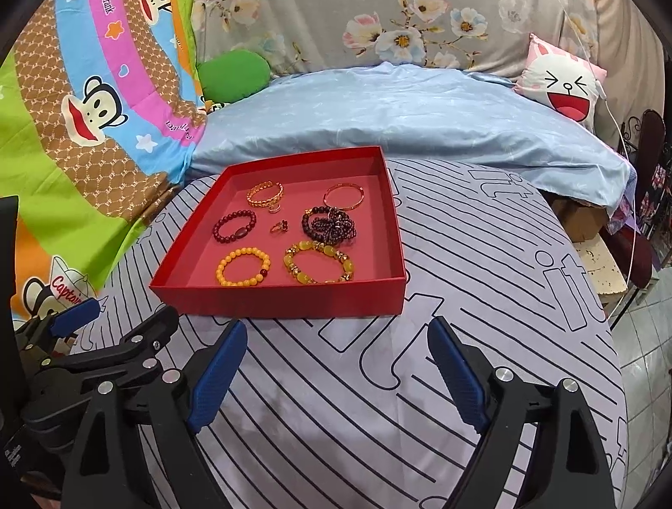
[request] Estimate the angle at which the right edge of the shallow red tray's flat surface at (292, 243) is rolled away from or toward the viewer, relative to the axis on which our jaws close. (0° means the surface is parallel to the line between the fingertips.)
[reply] Toward by 8 degrees
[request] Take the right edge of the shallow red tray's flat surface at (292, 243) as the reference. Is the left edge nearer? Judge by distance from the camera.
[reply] No
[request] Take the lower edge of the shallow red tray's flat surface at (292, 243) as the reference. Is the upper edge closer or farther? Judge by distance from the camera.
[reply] Farther
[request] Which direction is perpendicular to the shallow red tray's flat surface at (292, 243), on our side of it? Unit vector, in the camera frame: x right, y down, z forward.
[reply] [-0.14, -0.68, -0.72]
